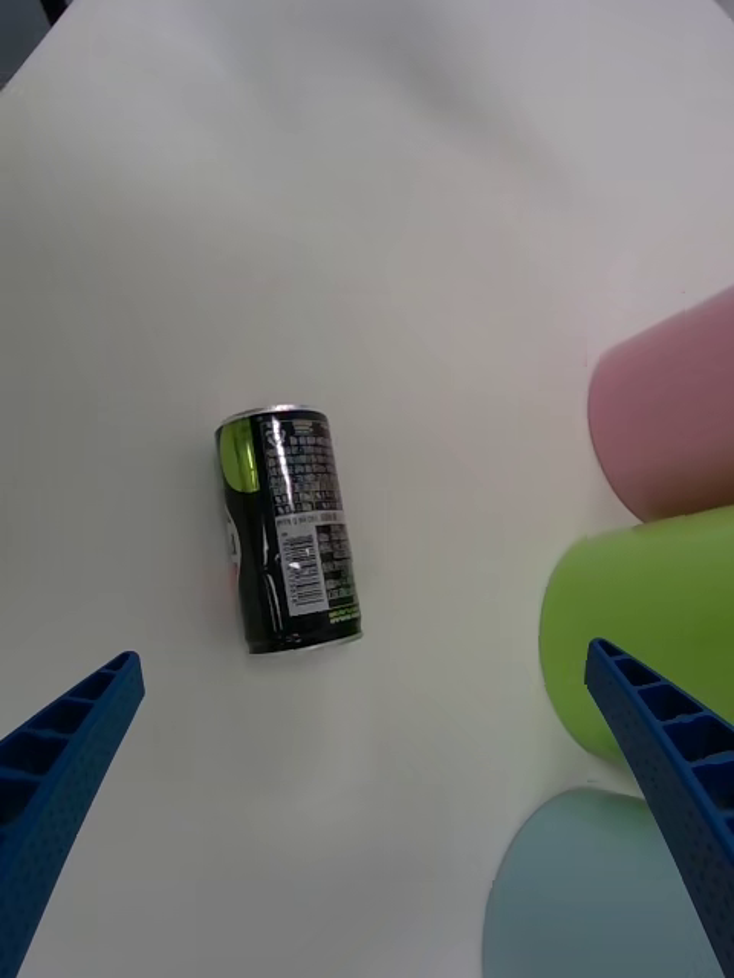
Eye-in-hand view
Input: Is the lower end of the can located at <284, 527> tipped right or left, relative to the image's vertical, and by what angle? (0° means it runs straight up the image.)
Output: 8 degrees right
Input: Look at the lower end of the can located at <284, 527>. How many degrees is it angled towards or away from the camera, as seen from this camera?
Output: 8 degrees towards the camera
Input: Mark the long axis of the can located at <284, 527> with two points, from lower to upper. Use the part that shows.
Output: <302, 649> and <267, 407>
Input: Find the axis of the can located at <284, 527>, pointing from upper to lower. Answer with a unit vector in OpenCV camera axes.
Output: x=0.16, y=0.97, z=-0.17
